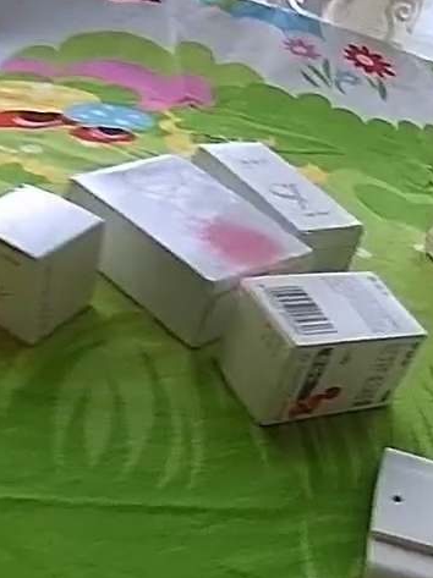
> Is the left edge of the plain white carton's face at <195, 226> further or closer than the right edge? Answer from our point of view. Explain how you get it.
Normal (right, down, forward): x=0.28, y=-0.78, z=-0.56
Result: closer
